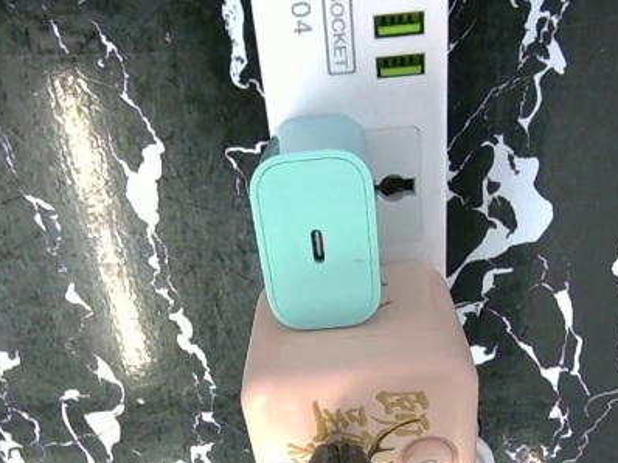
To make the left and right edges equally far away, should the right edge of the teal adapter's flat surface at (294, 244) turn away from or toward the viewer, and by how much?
turn it away from the viewer by 3 degrees
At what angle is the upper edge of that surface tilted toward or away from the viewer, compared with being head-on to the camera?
toward by 20 degrees
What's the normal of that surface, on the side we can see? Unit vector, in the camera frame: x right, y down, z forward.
(-0.03, 0.33, -0.94)
